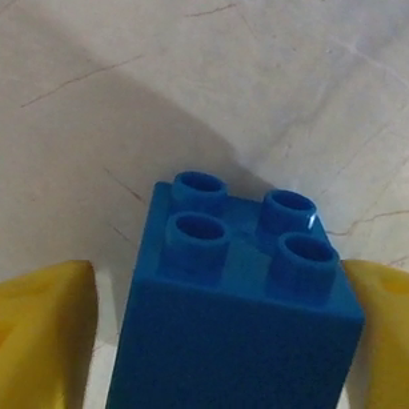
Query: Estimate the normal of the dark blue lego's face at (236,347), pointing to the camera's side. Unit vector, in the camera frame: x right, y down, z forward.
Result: x=0.00, y=0.43, z=-0.90
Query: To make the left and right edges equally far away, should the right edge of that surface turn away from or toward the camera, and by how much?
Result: turn it toward the camera by 4°
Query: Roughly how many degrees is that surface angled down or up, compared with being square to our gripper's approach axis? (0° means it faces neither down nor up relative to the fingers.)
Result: up by 13°
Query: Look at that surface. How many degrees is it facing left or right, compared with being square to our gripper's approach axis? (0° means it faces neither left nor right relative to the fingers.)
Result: right by 1°
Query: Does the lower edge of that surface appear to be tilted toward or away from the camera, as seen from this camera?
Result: away
